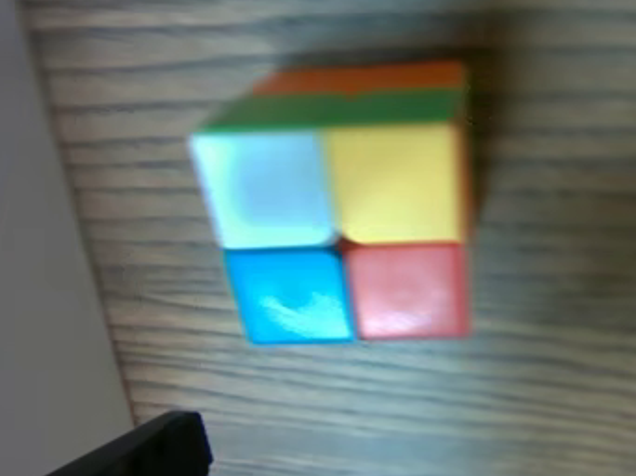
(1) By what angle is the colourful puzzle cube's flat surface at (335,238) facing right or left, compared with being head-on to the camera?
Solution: left by 14 degrees
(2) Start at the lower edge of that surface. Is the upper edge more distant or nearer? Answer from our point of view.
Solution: nearer
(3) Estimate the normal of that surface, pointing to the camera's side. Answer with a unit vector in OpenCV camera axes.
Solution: [-0.24, 0.46, -0.86]
